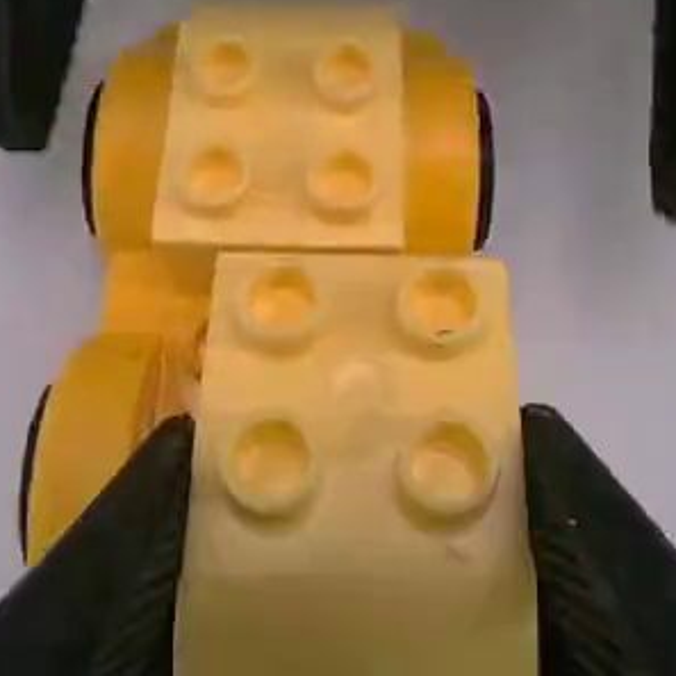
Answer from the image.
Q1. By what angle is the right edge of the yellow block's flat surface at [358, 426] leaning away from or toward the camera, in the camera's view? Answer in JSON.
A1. {"direction": "none", "degrees": 0}

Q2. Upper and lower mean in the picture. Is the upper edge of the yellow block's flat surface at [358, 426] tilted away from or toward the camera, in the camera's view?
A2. Away

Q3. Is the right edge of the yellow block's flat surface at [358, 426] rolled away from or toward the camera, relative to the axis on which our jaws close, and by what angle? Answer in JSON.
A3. {"direction": "none", "degrees": 0}

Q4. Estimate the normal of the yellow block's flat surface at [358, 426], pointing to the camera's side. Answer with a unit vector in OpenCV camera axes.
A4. [-0.02, -0.45, -0.89]

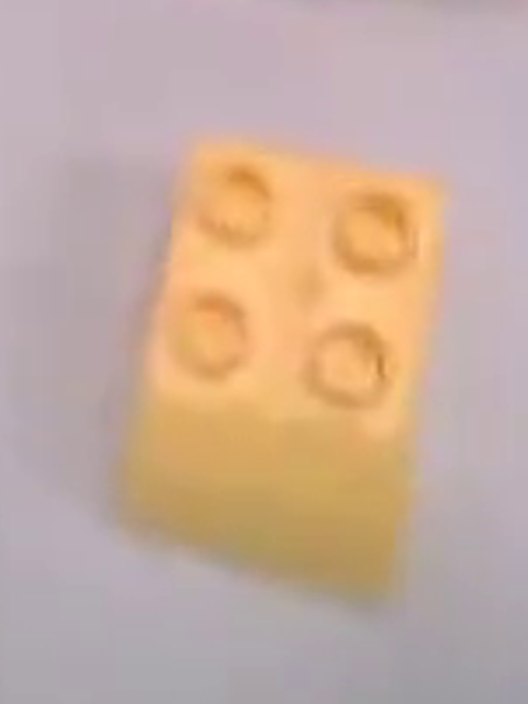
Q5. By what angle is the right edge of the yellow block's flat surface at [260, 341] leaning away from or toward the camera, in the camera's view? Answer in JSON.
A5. {"direction": "away", "degrees": 2}

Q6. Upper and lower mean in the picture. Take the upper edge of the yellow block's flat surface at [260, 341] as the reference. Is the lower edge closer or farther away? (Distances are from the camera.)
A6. Closer

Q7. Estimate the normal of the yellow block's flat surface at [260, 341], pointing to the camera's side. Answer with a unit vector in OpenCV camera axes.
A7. [0.03, -0.15, -0.99]

